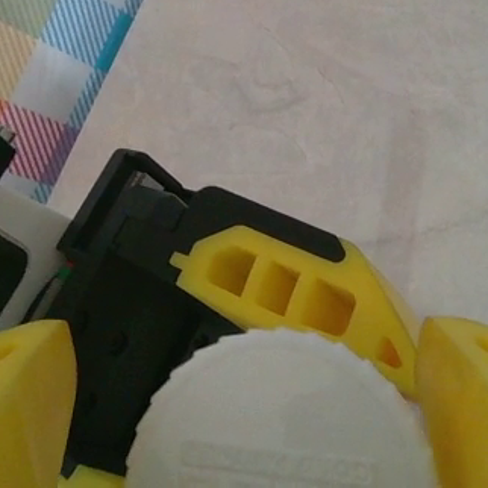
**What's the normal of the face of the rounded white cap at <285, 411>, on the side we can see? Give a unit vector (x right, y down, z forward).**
[-0.20, -0.29, -0.94]

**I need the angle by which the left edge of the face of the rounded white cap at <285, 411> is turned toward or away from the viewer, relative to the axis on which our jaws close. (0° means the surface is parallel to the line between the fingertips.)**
11 degrees away from the viewer.

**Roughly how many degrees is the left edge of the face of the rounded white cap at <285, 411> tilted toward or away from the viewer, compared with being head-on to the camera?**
8 degrees away from the viewer.

